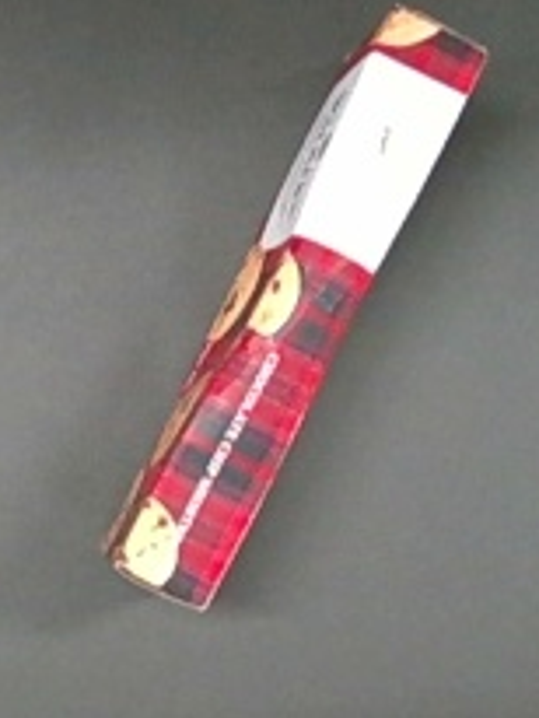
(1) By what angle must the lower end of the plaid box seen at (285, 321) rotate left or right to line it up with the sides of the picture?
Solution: turn it 26 deg right
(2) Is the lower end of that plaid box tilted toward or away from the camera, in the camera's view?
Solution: toward the camera
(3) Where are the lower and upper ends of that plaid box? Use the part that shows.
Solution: (153, 590) and (432, 20)
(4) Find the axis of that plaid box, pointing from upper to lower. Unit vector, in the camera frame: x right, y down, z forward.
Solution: x=-0.43, y=0.89, z=-0.16
